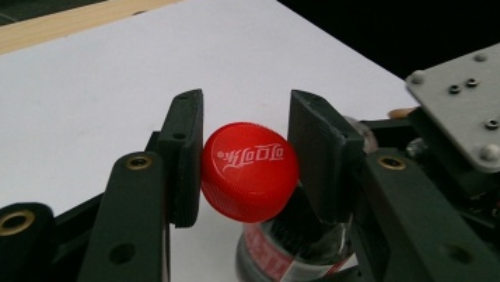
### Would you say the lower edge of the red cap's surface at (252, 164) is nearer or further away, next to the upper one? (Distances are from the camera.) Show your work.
Normal (right, down, forward): x=0.18, y=-0.58, z=-0.79
Result: Nearer.

